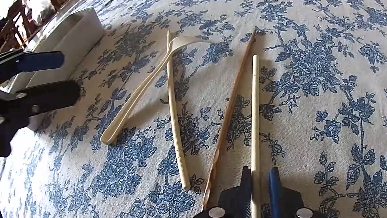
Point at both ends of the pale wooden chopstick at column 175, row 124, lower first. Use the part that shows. column 186, row 189 and column 169, row 58
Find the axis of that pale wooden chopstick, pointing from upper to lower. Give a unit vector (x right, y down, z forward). (0.16, 0.78, -0.60)
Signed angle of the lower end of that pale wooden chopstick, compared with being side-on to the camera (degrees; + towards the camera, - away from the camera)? 38
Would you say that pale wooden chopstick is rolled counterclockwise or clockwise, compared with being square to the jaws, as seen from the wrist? Counterclockwise
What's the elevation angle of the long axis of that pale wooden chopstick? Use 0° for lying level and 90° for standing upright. 1 deg
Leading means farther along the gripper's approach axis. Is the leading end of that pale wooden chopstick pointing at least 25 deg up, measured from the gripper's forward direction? Yep
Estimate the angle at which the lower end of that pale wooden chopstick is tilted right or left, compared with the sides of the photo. 8 deg right
